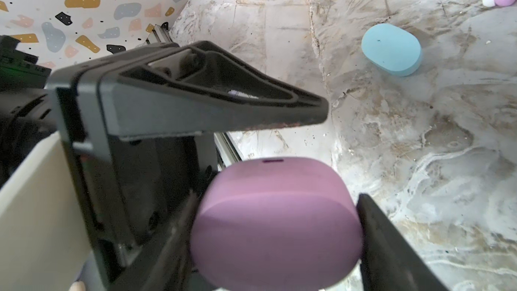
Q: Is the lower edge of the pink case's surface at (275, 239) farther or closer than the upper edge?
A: farther
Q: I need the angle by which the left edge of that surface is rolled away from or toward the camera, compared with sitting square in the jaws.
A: 2 degrees away from the camera
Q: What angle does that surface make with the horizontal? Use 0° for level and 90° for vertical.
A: 43 degrees
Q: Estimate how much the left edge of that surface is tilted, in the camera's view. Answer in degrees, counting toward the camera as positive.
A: -2
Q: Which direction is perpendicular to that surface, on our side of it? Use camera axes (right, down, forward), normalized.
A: [-0.09, 0.38, -0.92]
